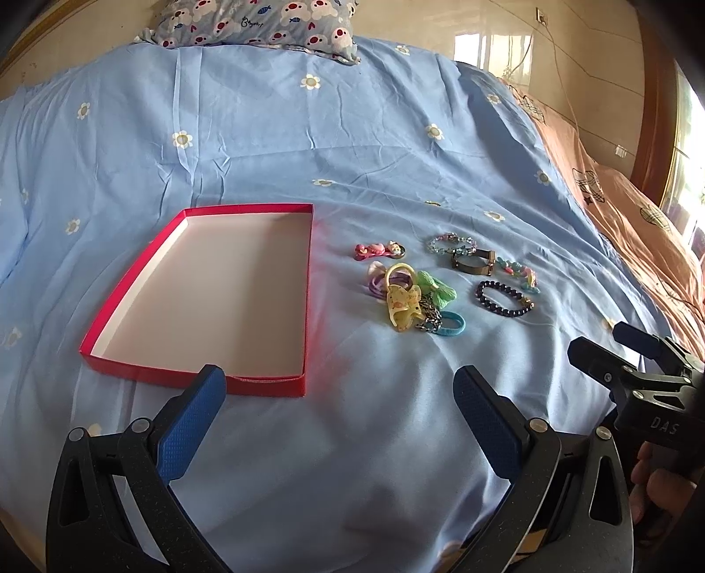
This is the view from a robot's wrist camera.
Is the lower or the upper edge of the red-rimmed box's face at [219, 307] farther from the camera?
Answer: the upper edge
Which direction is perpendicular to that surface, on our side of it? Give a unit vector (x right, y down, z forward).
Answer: x=0.08, y=-0.76, z=-0.64
